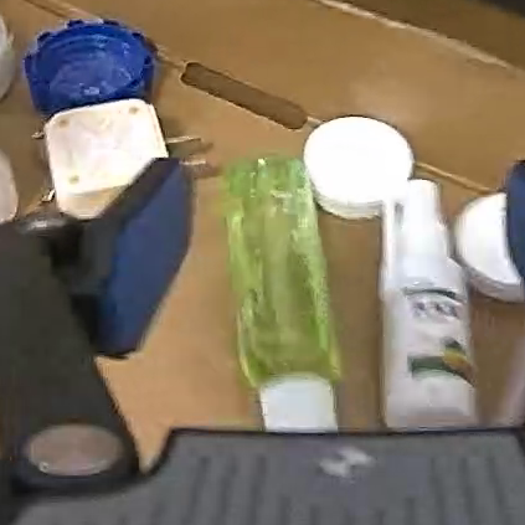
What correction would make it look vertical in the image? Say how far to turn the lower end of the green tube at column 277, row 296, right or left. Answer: turn it left by 7°
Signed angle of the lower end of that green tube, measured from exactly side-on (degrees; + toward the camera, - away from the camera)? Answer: 32
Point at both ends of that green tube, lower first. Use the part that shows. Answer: column 296, row 435 and column 261, row 157
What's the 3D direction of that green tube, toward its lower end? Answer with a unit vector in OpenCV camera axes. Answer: (0.09, 0.83, -0.56)
